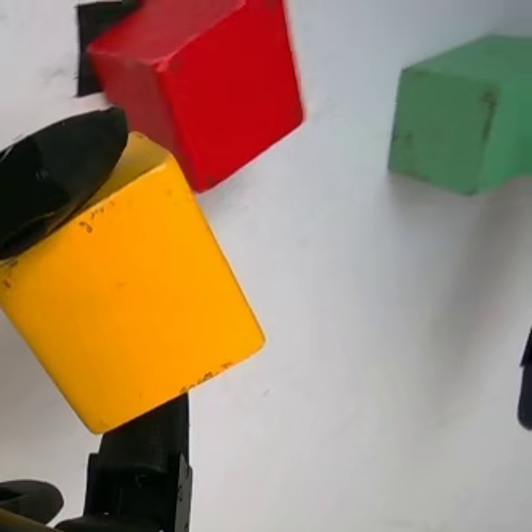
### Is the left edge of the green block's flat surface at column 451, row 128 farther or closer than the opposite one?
Farther.

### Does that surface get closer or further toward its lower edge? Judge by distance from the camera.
Further.

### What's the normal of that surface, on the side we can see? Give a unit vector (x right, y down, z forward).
x=-0.78, y=0.33, z=-0.53

